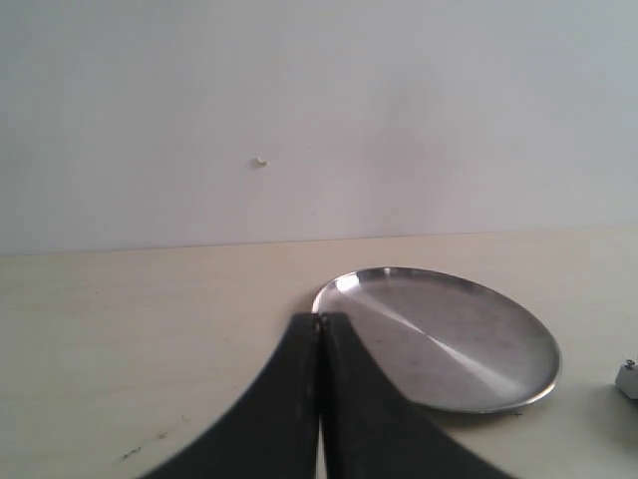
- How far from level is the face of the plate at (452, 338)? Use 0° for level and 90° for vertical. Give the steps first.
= Normal (right, down, forward): x=0.05, y=-0.93, z=-0.37
Up: x=0.07, y=-0.92, z=-0.38
Result: 1 deg.
